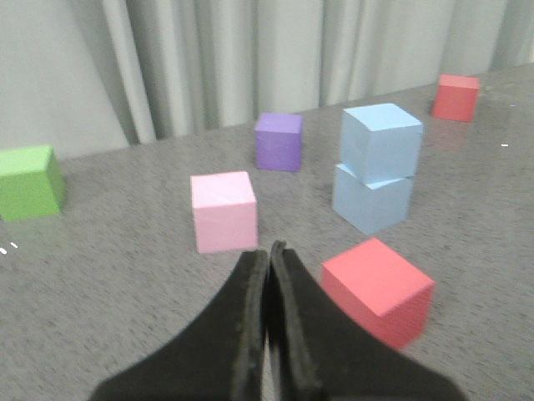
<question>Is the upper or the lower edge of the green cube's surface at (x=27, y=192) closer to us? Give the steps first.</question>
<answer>Normal (right, down, forward): x=0.29, y=0.56, z=-0.78
Result: The upper edge.</answer>
